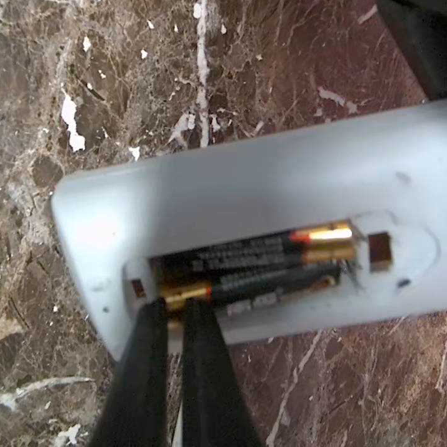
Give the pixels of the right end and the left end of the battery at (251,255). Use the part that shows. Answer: (355,238) and (153,271)
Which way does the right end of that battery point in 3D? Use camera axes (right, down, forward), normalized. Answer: x=0.98, y=-0.17, z=-0.05
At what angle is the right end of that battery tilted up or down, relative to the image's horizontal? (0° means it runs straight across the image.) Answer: up by 9°
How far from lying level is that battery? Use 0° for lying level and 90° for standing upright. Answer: 25°
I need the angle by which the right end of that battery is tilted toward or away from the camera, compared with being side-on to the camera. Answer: 0°
